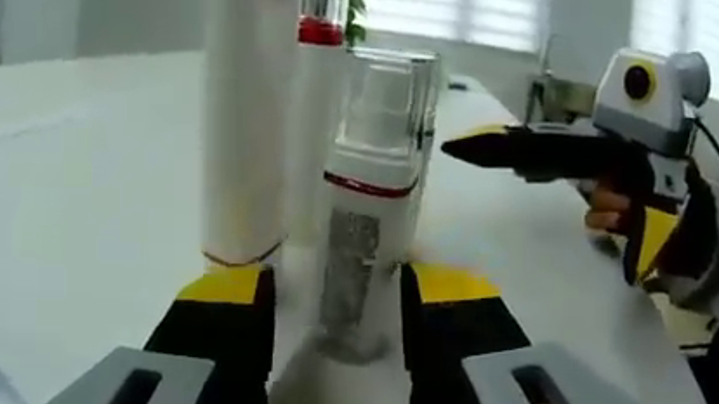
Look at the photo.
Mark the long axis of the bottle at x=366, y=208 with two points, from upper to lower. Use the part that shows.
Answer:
x=384, y=53 and x=341, y=361
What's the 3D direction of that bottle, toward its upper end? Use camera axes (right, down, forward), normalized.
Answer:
x=0.11, y=-0.90, z=-0.43
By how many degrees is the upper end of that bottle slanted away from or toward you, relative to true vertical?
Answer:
0 deg.
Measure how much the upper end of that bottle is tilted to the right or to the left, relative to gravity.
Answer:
Left by 1 deg.
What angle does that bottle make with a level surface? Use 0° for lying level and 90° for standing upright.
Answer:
89 deg.
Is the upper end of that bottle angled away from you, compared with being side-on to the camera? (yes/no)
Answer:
No.
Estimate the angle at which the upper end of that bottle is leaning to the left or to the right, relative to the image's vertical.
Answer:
Right by 8 deg.
